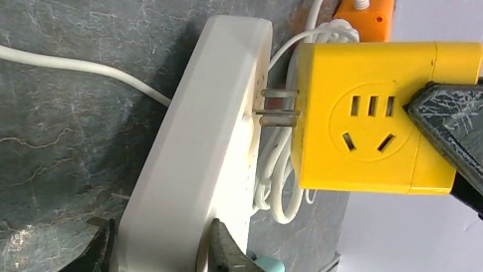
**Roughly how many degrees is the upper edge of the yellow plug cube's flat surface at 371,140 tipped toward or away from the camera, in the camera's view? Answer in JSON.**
{"direction": "toward", "degrees": 12}

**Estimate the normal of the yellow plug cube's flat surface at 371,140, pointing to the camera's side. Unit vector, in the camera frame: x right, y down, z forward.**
x=-0.05, y=0.19, z=-0.98

